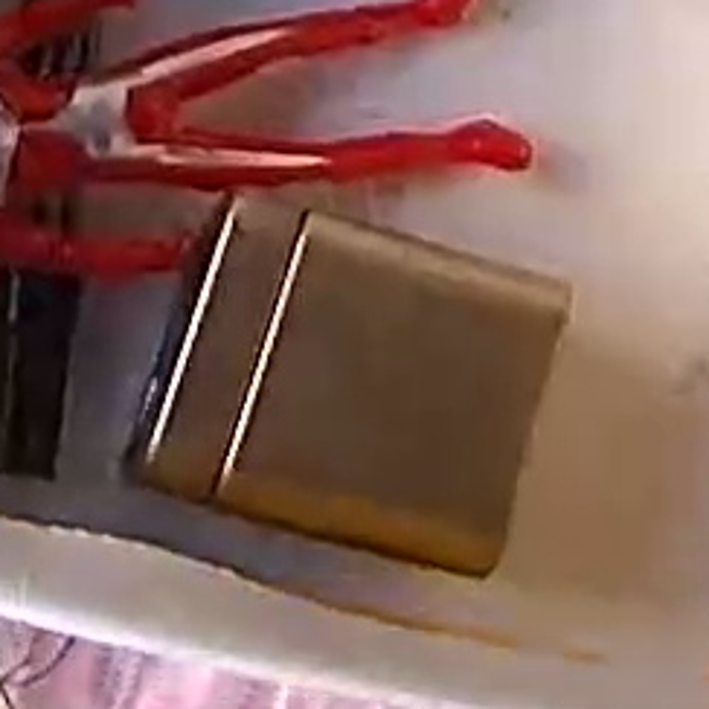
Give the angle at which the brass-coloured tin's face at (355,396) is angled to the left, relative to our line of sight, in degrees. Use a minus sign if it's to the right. -11
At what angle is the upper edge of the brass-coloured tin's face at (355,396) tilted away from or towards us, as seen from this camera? Away by 2°
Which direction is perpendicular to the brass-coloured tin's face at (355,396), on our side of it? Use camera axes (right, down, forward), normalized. [0.20, -0.05, -0.98]
